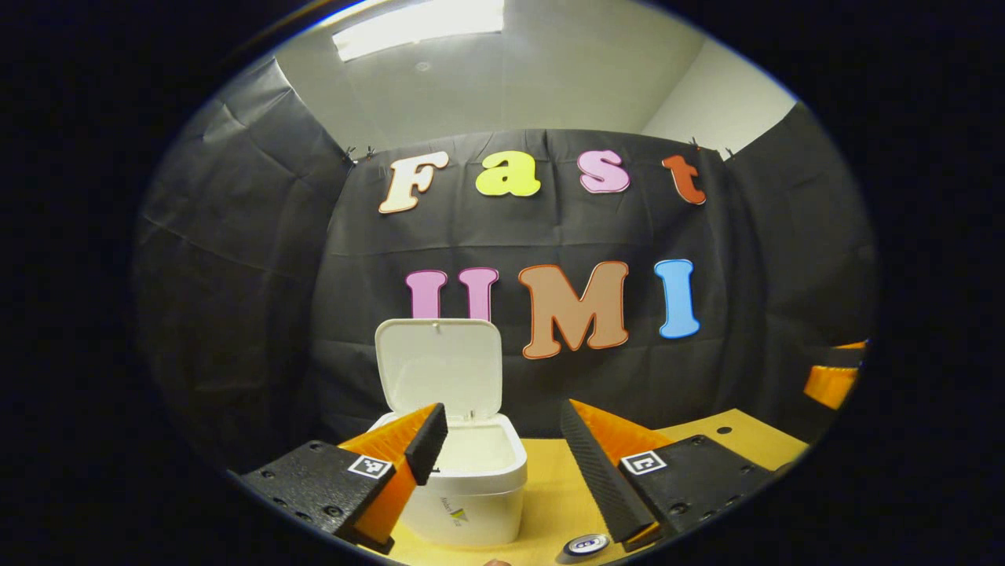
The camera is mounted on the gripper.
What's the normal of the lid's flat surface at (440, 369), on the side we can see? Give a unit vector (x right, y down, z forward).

(0.17, -0.02, -0.99)

